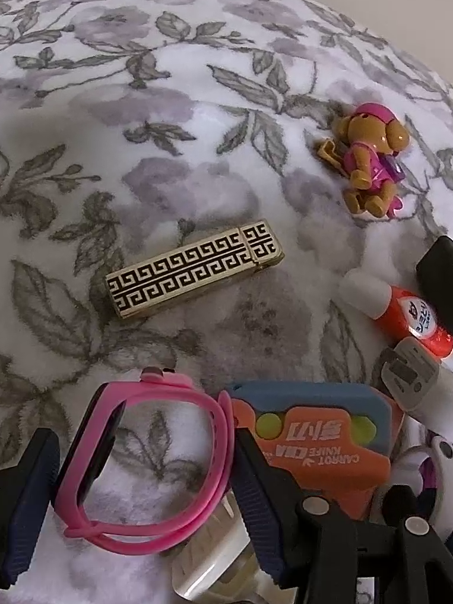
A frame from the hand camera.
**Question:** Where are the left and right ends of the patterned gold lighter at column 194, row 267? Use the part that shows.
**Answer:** column 110, row 301 and column 277, row 236

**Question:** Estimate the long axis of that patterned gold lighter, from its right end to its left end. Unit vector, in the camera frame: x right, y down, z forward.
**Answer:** x=-0.87, y=0.37, z=-0.32

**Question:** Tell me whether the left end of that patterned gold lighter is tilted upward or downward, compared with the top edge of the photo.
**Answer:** Downward

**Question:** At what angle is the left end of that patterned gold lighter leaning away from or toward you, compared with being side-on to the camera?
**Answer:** Toward me by 17 degrees

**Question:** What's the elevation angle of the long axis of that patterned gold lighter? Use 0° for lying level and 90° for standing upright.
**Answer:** 0 degrees

